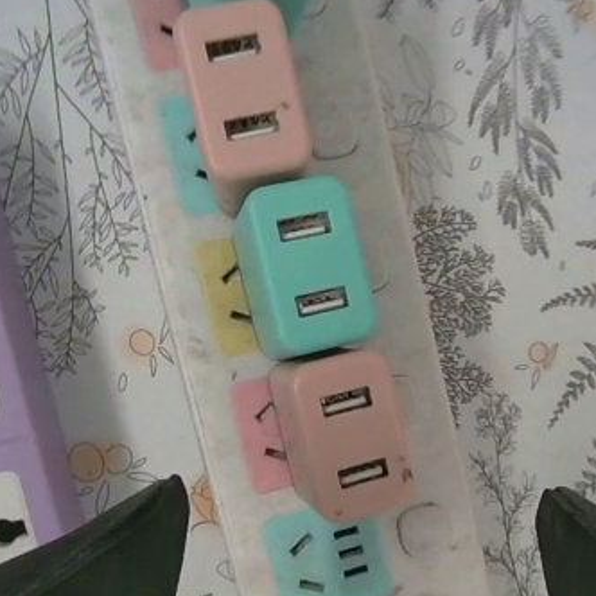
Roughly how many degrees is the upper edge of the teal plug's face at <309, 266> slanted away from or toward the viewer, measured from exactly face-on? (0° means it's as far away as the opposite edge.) Away by 9 degrees
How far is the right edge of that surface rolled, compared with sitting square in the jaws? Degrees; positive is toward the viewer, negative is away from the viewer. -14
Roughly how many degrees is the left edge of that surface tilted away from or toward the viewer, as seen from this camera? Toward by 9 degrees
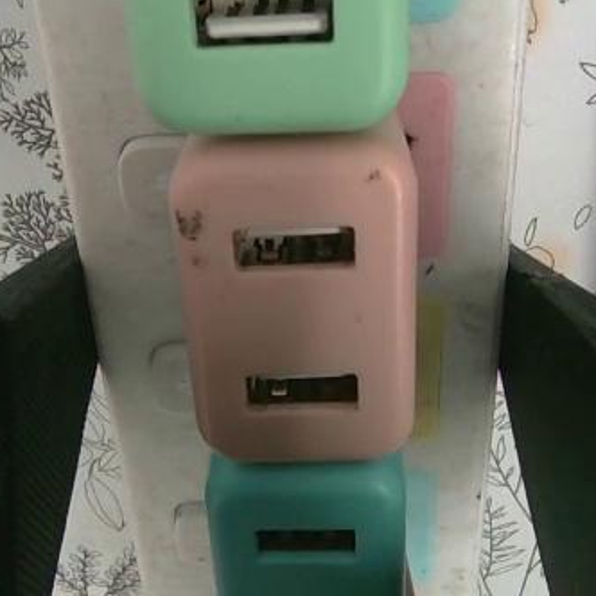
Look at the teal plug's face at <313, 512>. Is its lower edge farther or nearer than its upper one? Farther
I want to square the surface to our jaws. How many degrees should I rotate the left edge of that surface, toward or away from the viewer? Turn it toward the viewer by 2 degrees
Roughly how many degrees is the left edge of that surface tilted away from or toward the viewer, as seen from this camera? Away by 2 degrees
